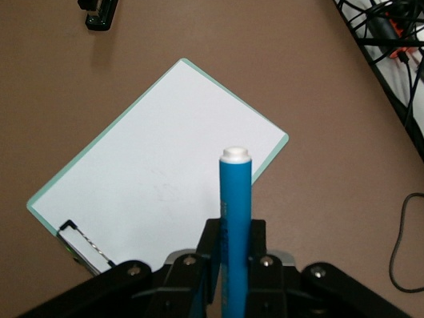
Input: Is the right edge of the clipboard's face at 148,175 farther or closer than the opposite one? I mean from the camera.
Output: closer
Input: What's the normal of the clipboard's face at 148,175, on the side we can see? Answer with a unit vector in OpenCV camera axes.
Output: [-0.10, -0.28, -0.95]
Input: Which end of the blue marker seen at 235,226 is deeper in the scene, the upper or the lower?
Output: the lower end
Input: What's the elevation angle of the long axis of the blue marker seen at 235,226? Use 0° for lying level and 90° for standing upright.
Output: 24°
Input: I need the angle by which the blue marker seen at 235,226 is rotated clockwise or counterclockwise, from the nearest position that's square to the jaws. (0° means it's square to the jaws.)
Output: 3° clockwise
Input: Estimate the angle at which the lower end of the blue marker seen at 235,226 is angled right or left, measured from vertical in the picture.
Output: 2° left
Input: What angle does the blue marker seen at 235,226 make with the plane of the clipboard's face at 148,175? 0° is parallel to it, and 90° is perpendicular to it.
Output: 24°
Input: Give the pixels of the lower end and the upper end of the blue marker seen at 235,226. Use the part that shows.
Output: 232,317 and 238,146
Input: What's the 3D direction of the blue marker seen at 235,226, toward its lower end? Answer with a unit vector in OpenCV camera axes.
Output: [-0.02, 0.99, 0.14]
